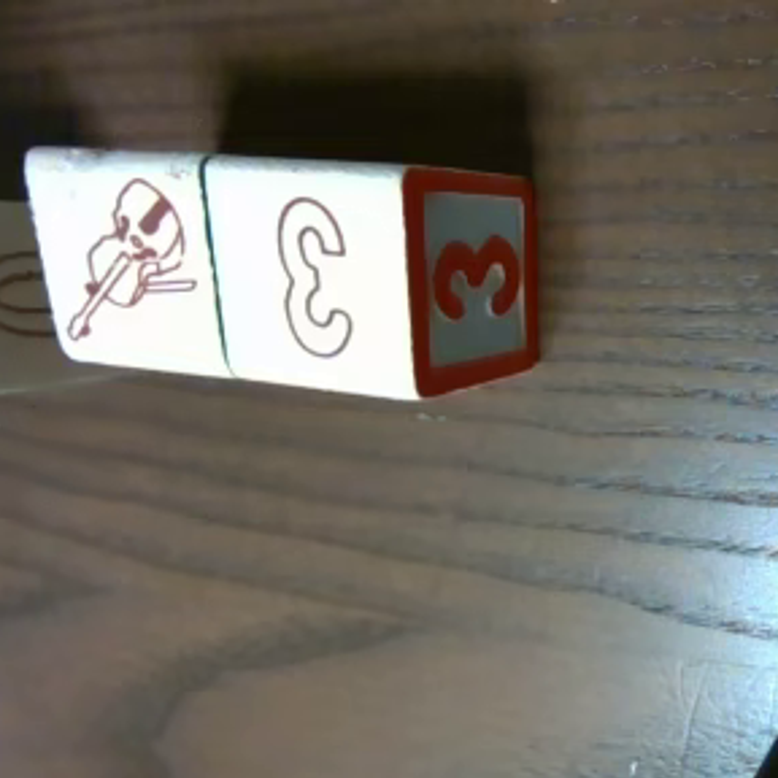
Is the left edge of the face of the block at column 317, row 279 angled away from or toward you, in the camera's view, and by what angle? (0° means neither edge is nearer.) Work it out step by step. Normal (right, down, forward): [-0.63, 0.18, -0.76]
Result: 43° away
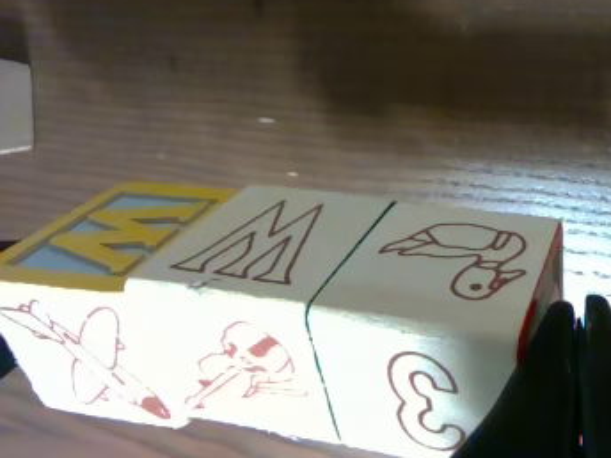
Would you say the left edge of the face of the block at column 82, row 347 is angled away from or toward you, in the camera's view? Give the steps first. Normal (right, down, forward): [-0.52, 0.49, -0.70]
Result: Away
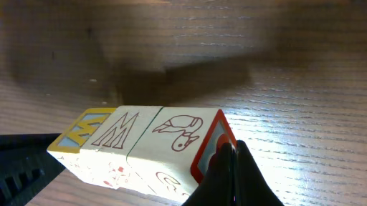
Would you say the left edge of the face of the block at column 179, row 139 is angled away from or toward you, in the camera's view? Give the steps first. Normal (right, down, forward): [-0.35, -0.73, -0.59]
Result: Away
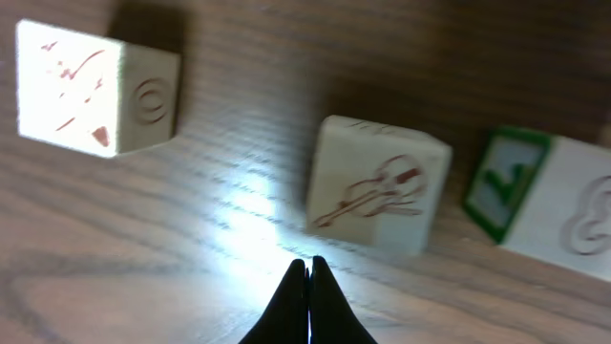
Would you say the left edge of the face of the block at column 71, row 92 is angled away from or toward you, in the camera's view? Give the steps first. Normal (right, down, forward): [-0.11, 0.24, -0.97]
Result: Away
